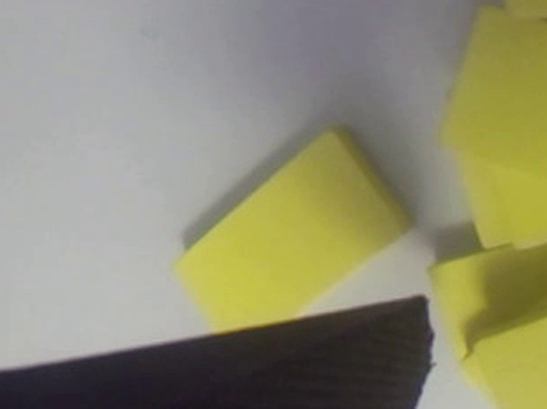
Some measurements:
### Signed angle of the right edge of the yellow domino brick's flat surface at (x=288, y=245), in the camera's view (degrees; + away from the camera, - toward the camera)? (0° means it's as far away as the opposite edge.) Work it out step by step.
Normal (right, down, forward): (-0.44, 0.13, -0.89)
Result: -26

